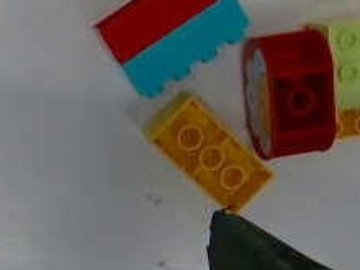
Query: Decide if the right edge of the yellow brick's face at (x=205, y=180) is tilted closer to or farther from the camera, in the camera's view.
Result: Farther.
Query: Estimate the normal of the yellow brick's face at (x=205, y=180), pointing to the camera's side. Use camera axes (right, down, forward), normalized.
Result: [0.22, 0.16, -0.96]
